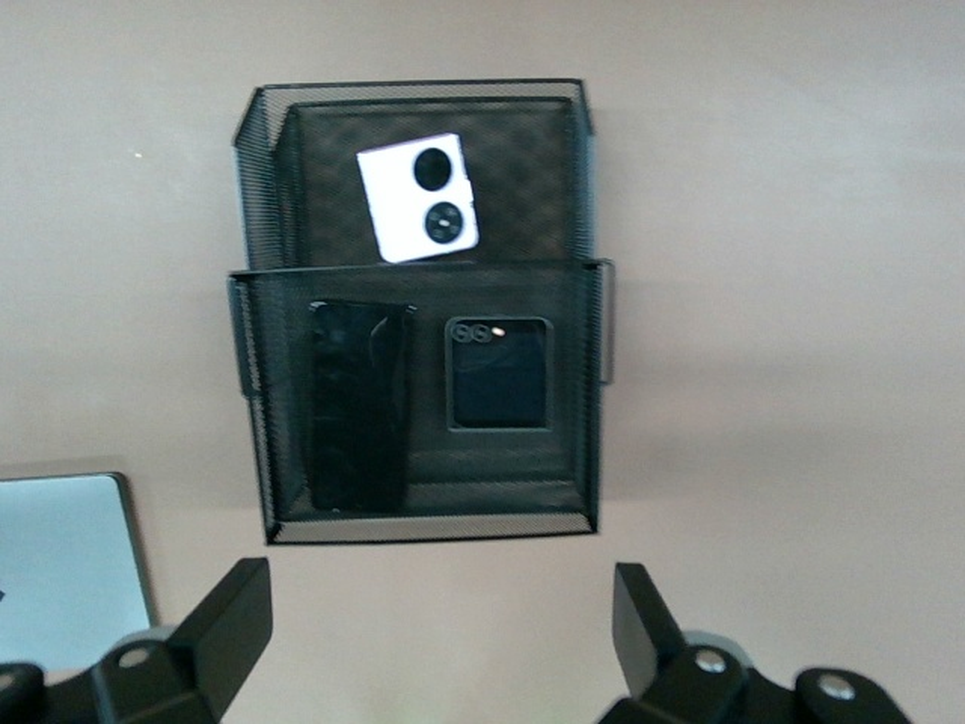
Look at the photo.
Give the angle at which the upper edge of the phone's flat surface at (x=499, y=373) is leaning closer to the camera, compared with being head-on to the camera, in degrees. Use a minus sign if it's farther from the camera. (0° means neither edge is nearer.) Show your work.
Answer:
Normal (right, down, forward): x=-0.03, y=0.20, z=-0.98
Result: 13
